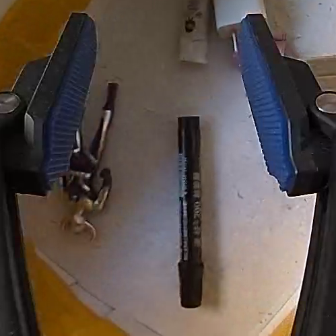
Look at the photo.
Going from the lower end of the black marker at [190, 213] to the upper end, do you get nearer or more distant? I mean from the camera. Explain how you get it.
Ends: upper [189, 116]; lower [191, 308]
Axis, lower to upper (right, down, forward): x=-0.01, y=-0.99, z=-0.10
Result: nearer
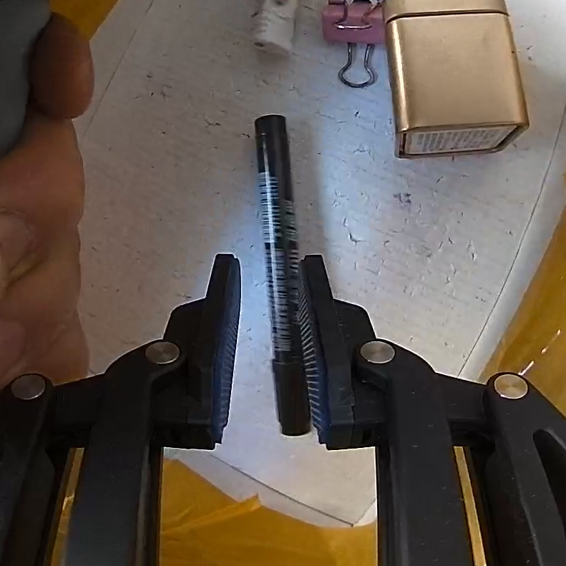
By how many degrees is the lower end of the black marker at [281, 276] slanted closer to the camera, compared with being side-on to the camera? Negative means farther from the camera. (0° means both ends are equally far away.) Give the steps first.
Ends: lower [291, 436]; upper [270, 115]
Axis, upper to lower (right, down, forward): x=0.07, y=0.99, z=0.09
Result: -5
